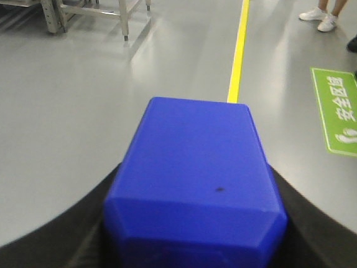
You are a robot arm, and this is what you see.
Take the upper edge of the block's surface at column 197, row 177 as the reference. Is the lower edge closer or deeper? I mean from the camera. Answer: Closer
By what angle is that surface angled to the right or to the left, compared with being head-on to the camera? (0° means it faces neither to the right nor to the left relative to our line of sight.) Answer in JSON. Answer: {"direction": "right", "degrees": 5}
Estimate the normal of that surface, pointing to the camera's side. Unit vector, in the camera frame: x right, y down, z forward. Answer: (0.03, -0.82, -0.57)
